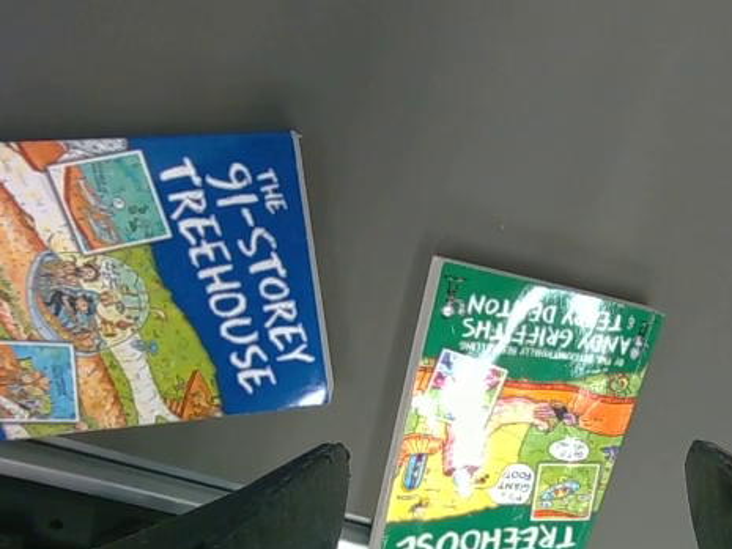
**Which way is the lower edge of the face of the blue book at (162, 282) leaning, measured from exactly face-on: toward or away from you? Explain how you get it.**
Normal (right, down, forward): [0.00, 0.13, -0.99]
Result: away

